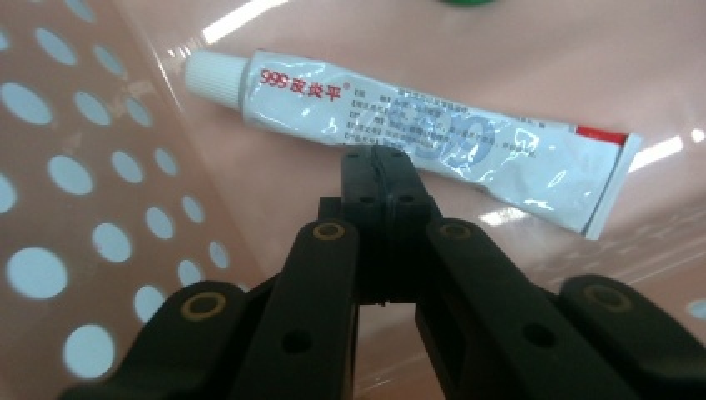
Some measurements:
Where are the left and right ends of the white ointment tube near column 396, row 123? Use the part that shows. column 185, row 62 and column 621, row 191
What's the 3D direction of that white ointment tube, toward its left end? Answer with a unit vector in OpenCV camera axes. (-0.96, -0.27, -0.05)
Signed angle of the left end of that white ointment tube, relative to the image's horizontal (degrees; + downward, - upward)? -17
